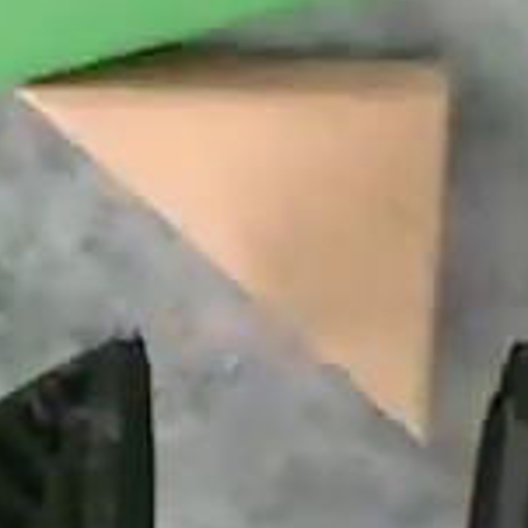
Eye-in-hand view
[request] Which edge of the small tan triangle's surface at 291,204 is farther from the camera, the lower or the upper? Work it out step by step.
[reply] Normal (right, down, forward): x=-0.05, y=0.54, z=-0.84
Result: The lower edge.
